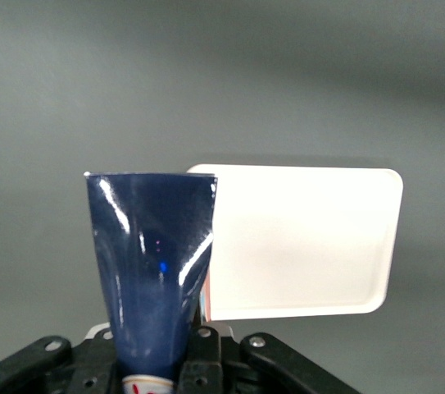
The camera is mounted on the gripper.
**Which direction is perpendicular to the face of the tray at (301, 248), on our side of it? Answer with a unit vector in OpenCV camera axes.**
(0.22, 0.17, -0.96)

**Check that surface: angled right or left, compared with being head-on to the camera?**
Right.

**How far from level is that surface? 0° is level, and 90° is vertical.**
2°.

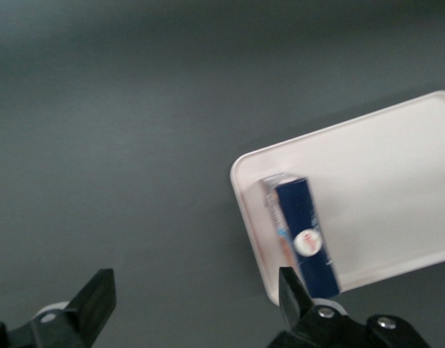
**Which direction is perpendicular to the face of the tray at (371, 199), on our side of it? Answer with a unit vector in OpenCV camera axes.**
(0.01, 0.04, -1.00)

